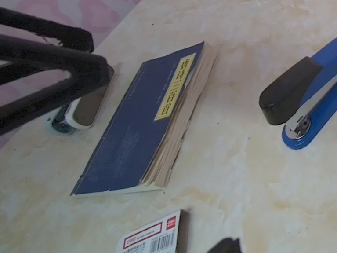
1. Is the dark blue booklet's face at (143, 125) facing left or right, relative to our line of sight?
Left
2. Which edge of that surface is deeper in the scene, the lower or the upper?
Upper
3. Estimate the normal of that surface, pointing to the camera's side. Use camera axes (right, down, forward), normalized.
x=-0.74, y=-0.45, z=-0.50
